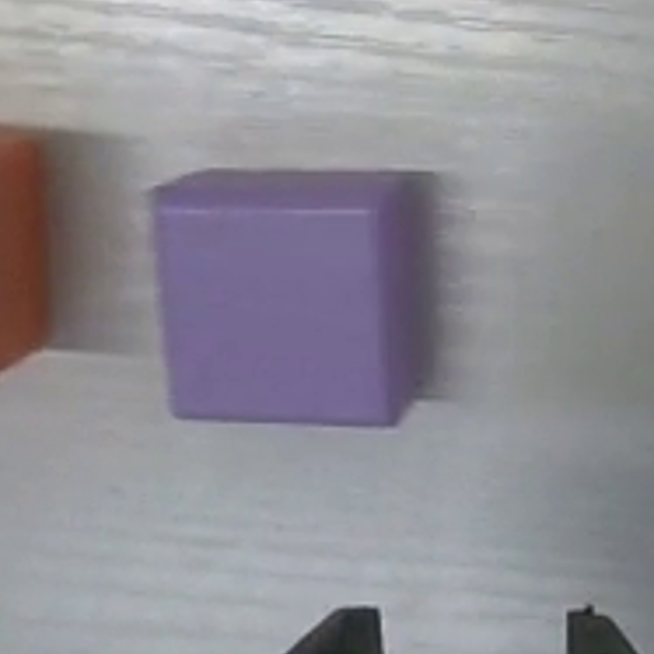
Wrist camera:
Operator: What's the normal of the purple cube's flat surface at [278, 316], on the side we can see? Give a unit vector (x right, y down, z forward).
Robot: [-0.29, 0.23, -0.93]
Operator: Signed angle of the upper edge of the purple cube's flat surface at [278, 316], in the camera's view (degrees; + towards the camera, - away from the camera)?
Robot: 14
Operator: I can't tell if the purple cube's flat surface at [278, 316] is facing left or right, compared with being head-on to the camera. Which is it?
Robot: Left
